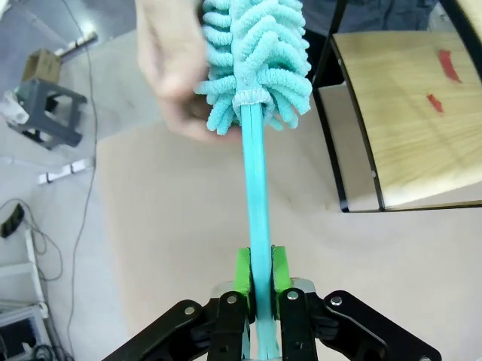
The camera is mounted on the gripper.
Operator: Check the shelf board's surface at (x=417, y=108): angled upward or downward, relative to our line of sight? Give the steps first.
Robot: Normal (right, down, forward): x=-0.11, y=-0.12, z=-0.99
Result: Up.
